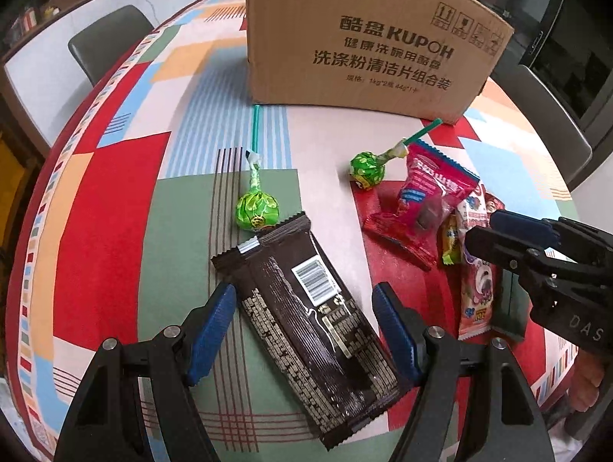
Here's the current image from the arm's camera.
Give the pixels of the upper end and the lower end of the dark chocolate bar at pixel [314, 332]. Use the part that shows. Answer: [260, 231] and [373, 427]
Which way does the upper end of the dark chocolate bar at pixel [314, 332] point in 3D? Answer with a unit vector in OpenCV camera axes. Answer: (-0.48, -0.81, 0.33)
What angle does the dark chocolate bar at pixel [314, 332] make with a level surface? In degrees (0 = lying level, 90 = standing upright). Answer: 2 degrees
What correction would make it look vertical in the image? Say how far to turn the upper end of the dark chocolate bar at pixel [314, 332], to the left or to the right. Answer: turn it right by 30 degrees
